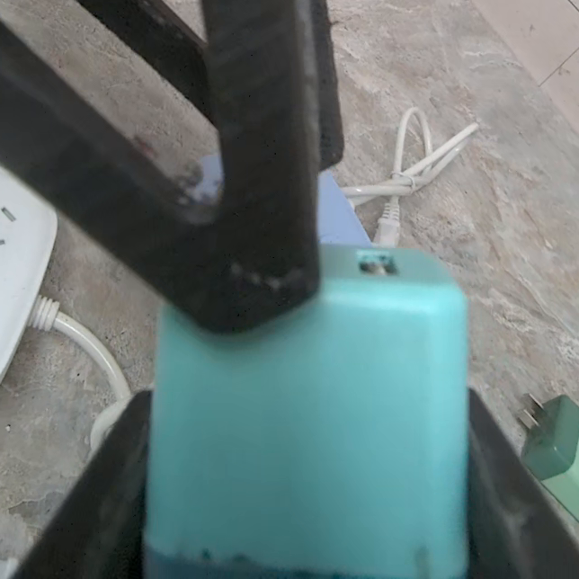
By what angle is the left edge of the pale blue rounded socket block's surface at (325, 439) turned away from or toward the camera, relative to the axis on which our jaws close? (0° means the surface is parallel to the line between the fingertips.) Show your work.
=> Normal (right, down, forward): [-0.03, 0.18, -0.98]
Line between the fingertips: [1.00, -0.01, 0.01]
Result: away from the camera by 2 deg
